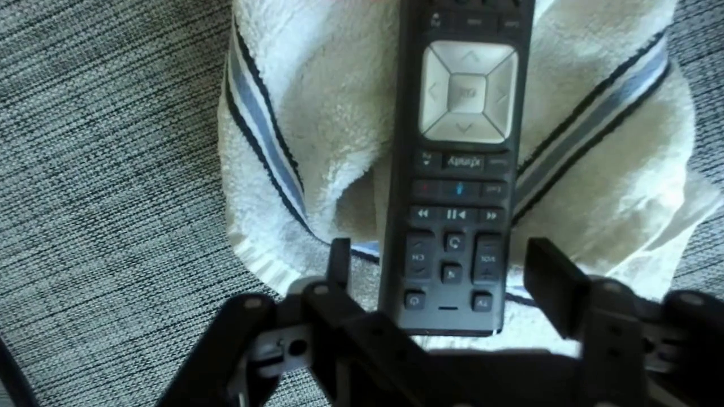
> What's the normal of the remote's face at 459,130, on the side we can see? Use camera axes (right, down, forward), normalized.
x=0.05, y=0.18, z=-0.98
